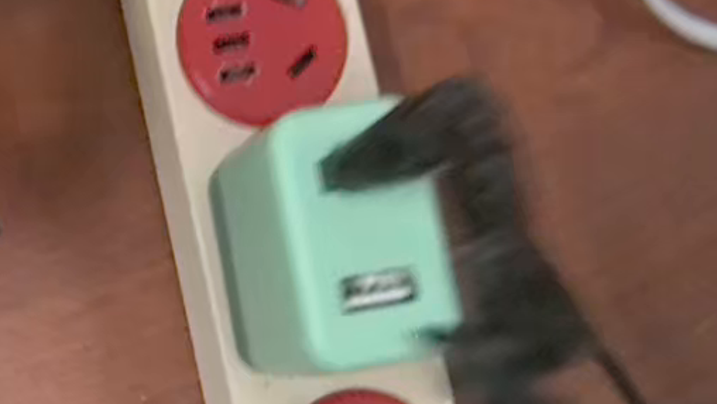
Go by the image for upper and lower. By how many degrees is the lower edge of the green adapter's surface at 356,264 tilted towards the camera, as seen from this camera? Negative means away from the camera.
2
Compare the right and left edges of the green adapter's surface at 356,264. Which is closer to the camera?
left
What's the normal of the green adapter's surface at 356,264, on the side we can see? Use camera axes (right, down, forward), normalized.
[0.31, -0.10, -0.95]
